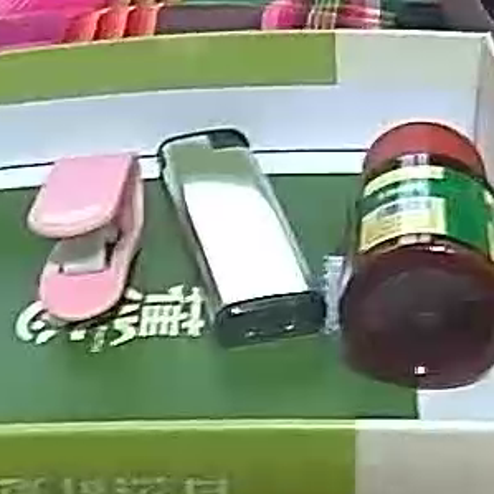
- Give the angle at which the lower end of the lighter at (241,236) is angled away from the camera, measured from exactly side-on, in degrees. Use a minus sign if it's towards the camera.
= -56
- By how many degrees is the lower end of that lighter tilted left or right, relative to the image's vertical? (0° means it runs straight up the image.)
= Right by 22°.
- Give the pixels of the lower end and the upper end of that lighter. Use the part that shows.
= (284,346) and (198,128)
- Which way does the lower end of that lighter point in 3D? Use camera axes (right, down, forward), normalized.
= [0.21, 0.55, -0.81]
